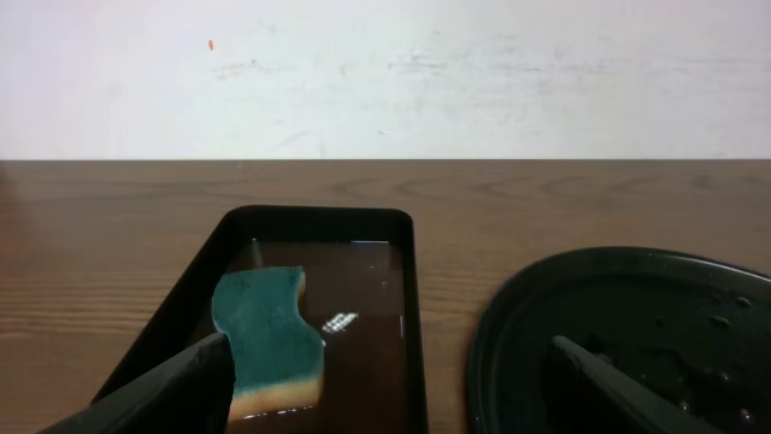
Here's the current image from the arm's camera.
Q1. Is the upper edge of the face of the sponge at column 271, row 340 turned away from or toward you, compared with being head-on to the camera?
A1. away

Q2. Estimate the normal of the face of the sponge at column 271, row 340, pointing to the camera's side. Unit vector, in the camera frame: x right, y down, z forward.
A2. (0.04, -0.84, -0.54)

